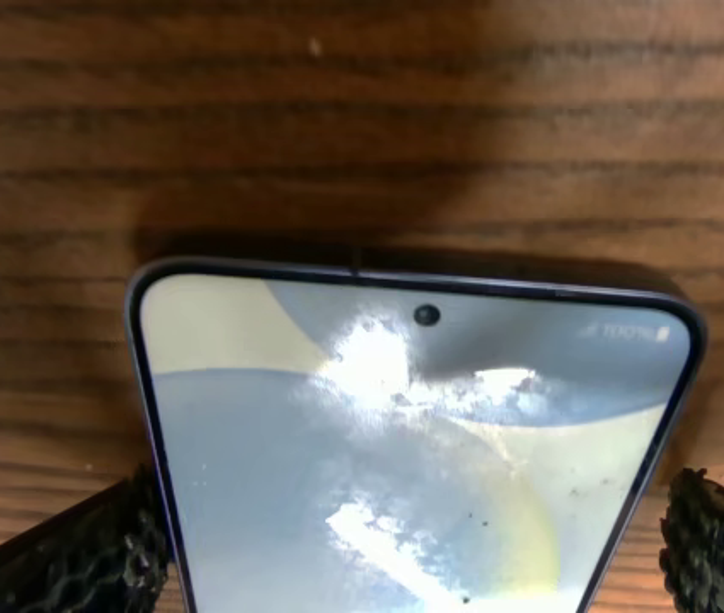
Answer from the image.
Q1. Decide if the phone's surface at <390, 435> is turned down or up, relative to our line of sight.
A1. down

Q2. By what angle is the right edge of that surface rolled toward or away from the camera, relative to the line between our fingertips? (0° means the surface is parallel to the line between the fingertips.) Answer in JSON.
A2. {"direction": "away", "degrees": 1}

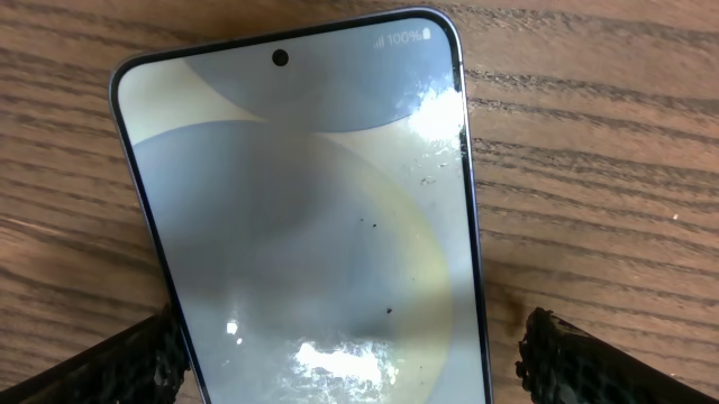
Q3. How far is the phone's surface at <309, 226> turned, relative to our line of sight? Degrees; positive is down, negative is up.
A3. 16

